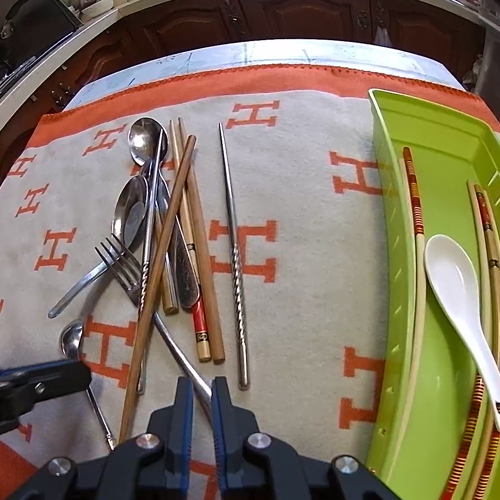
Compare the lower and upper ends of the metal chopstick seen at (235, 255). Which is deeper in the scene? upper
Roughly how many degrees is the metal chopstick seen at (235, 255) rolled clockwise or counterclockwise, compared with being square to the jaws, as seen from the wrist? counterclockwise by 2°
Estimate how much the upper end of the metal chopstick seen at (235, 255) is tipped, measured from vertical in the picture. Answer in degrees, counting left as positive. 5
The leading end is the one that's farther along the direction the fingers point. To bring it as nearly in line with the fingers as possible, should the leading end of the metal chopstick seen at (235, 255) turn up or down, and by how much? turn it down by 56°
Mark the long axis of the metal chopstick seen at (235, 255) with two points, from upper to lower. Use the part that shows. (220, 122) and (244, 389)
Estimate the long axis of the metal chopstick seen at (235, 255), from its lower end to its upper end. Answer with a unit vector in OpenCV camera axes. (-0.09, -0.85, 0.51)
